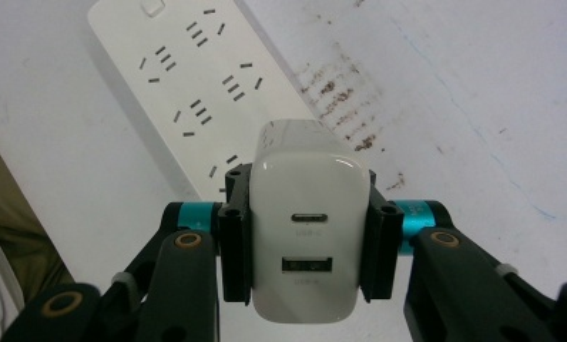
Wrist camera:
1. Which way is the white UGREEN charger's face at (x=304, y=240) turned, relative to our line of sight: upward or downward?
Down.
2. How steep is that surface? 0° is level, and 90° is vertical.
17°.
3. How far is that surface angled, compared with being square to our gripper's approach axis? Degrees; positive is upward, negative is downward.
2
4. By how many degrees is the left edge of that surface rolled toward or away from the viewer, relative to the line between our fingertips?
Away by 1°.
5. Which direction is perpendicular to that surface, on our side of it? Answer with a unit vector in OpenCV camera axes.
(0.04, 0.27, -0.96)
